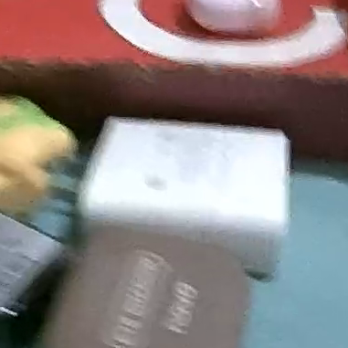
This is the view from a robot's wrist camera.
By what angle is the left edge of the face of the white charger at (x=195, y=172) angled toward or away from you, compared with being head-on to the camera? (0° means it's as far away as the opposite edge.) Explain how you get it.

Normal (right, down, forward): x=-0.02, y=-0.74, z=-0.67
Result: 0 degrees.

